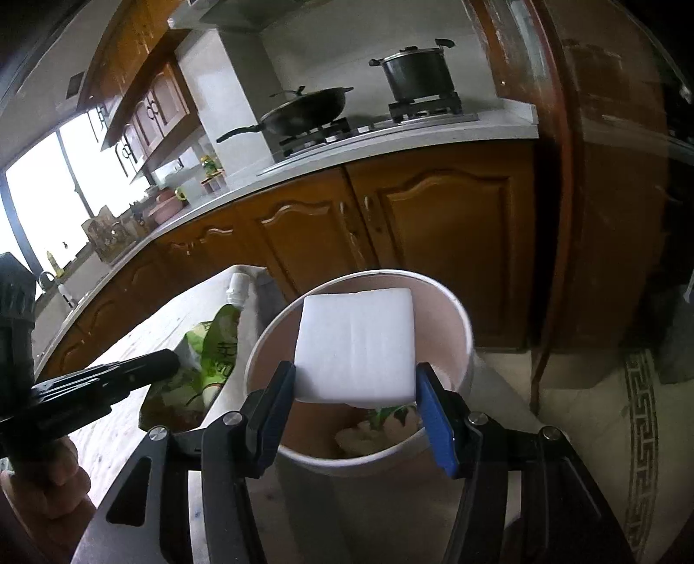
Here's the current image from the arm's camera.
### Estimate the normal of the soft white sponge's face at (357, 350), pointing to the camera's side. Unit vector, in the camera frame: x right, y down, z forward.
x=-0.20, y=-0.62, z=-0.76

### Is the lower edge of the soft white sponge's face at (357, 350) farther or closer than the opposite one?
closer

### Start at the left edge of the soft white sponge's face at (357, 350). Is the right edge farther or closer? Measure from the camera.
closer

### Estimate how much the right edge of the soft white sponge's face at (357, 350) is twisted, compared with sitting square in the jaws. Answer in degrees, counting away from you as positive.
-11

